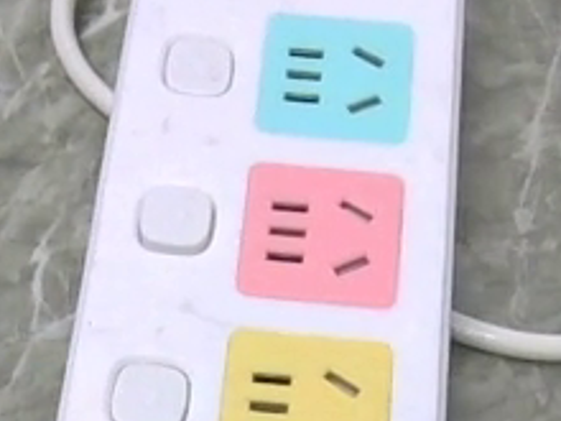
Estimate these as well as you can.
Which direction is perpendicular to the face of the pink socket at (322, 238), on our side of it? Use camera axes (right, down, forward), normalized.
x=0.06, y=-0.62, z=-0.78

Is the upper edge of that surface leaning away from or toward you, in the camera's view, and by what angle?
37 degrees away.

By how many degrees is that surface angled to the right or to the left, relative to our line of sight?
7 degrees right.

